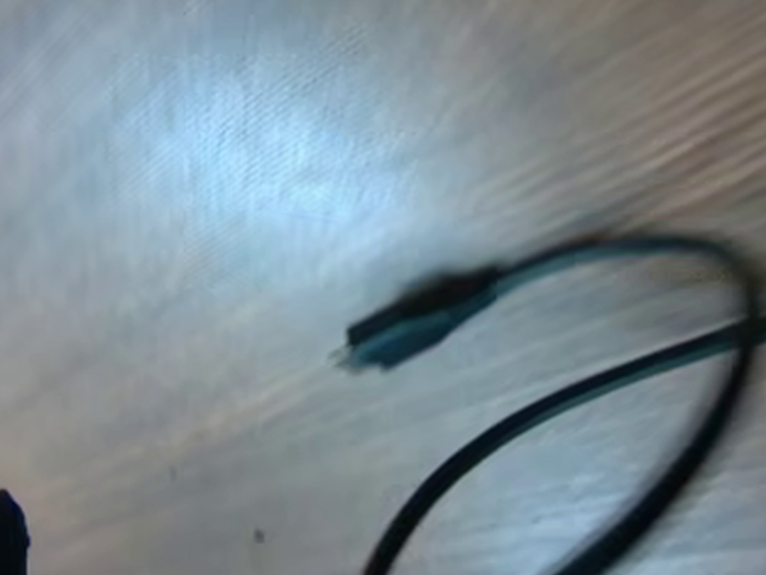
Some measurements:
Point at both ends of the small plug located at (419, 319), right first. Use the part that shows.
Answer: (500, 275) and (337, 364)
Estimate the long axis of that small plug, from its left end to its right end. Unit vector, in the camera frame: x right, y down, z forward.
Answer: [0.68, -0.41, -0.61]
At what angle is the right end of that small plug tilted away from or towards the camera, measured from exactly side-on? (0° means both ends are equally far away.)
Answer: towards by 37°
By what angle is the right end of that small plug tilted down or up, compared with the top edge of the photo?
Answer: up by 29°
